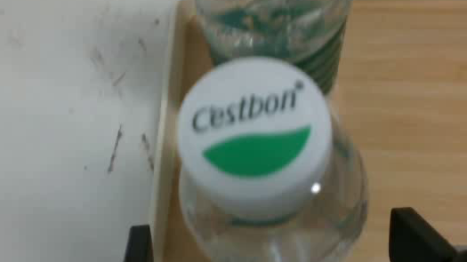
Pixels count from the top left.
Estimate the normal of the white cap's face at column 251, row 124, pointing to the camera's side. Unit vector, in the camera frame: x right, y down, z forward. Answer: (-0.10, -0.30, -0.95)
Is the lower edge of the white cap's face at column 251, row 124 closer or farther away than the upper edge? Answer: Closer
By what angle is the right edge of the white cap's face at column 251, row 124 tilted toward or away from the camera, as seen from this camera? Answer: 4° toward
